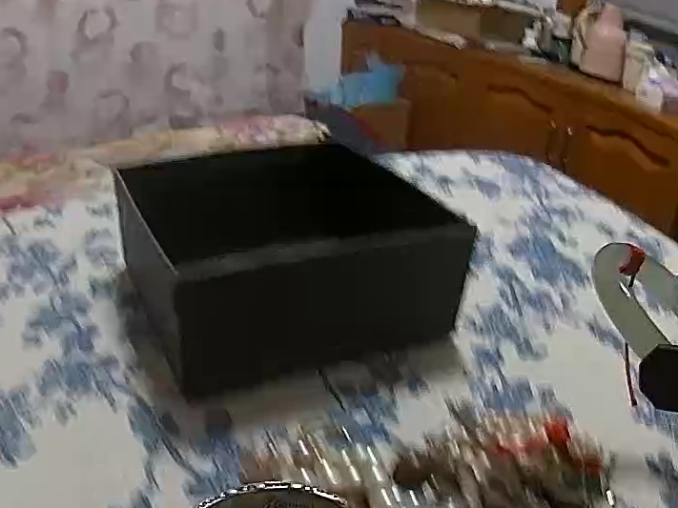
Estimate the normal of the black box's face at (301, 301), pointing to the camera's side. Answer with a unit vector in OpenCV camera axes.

[0.45, 0.46, -0.76]

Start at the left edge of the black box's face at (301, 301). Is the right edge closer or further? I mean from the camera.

Further

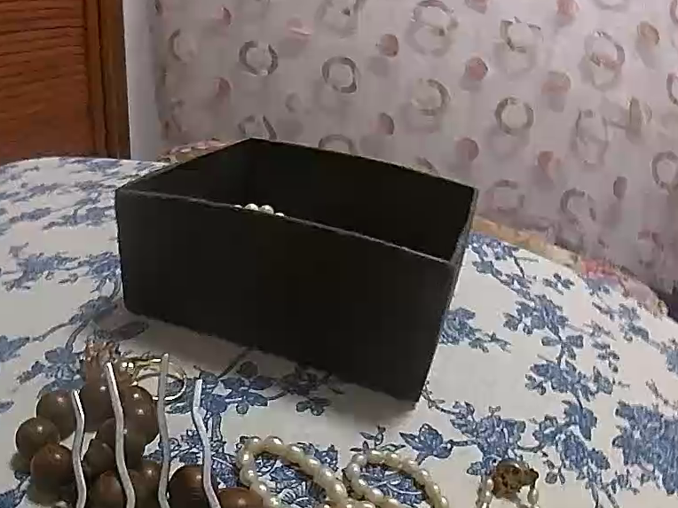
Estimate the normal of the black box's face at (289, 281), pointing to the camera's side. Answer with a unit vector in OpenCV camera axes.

[-0.30, 0.35, -0.89]

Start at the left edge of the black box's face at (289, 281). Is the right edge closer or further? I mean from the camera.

Closer

